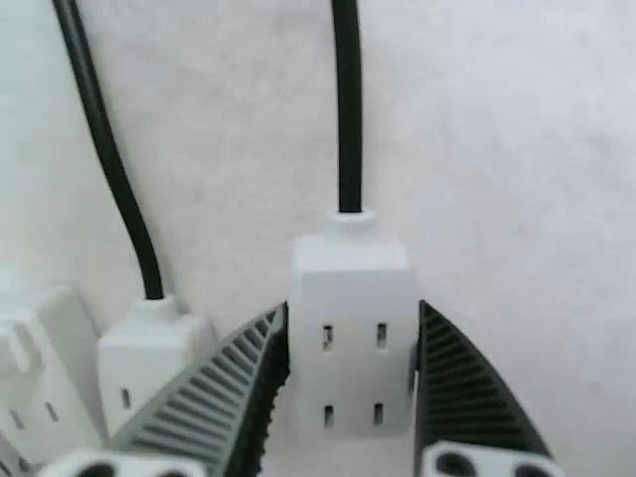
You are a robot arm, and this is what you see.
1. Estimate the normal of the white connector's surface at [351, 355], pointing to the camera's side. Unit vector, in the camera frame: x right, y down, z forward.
(0.05, 0.28, -0.96)
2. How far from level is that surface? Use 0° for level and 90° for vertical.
7 degrees
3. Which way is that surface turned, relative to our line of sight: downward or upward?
downward
